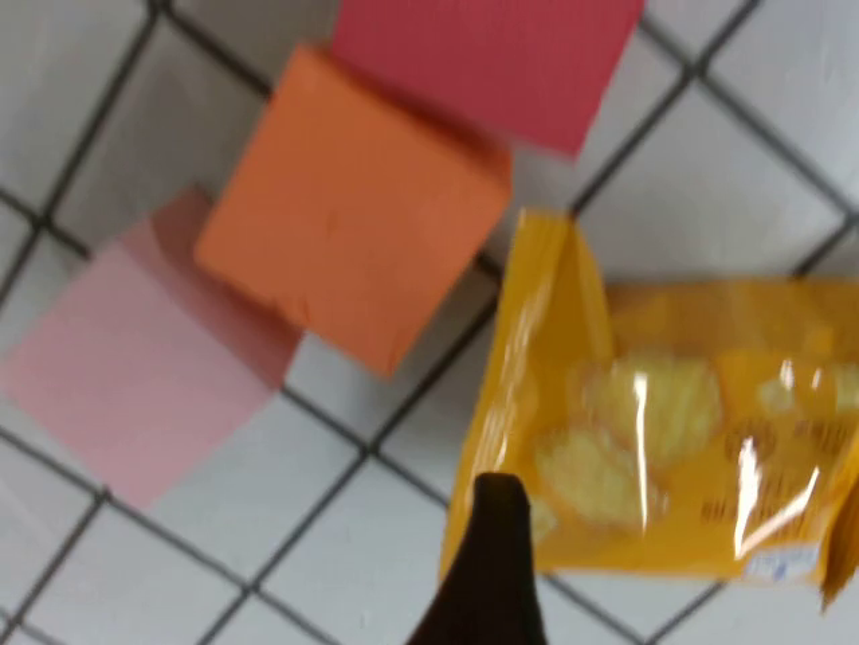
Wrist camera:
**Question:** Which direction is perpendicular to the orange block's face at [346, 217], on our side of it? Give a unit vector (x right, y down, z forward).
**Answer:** (-0.01, 0.30, -0.95)

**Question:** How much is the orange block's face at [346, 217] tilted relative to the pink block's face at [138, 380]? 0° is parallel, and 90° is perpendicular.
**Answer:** 4 degrees

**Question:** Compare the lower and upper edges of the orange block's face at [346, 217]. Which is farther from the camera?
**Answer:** Lower

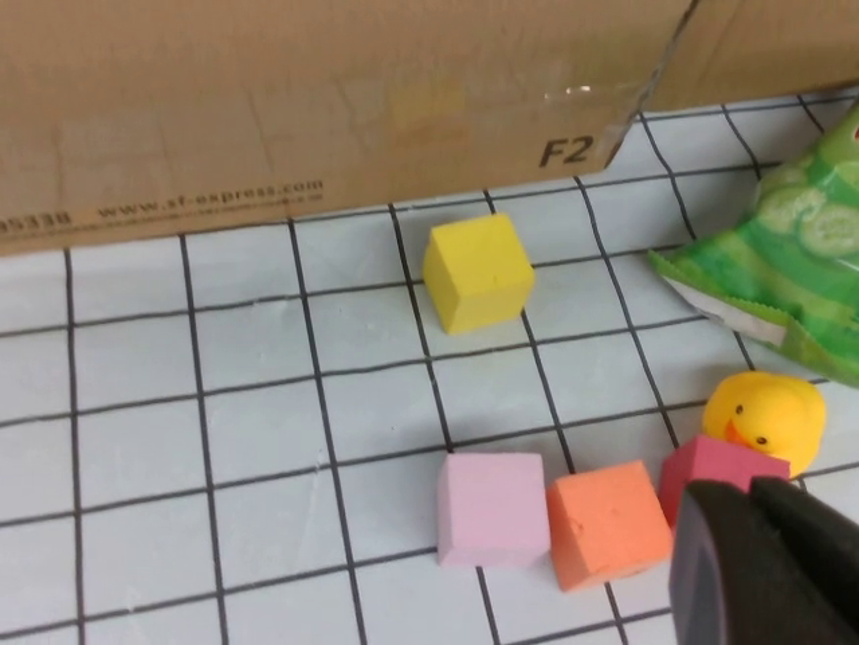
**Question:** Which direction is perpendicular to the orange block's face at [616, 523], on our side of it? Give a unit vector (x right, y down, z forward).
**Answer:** (0.22, -0.46, -0.86)

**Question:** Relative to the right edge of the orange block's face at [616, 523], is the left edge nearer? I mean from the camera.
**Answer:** Yes

